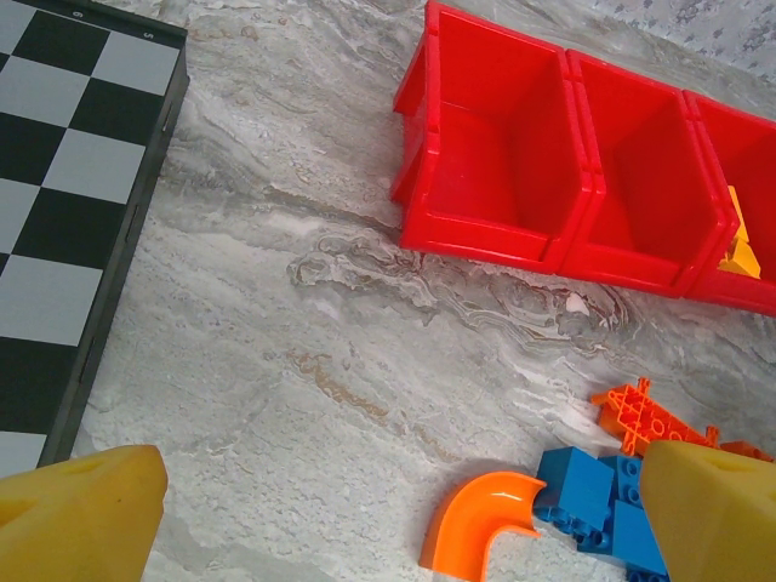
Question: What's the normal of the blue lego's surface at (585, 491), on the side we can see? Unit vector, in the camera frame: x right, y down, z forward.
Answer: (0.25, -0.41, -0.88)

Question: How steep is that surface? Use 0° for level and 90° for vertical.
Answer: 3°

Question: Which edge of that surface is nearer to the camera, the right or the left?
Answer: the left edge

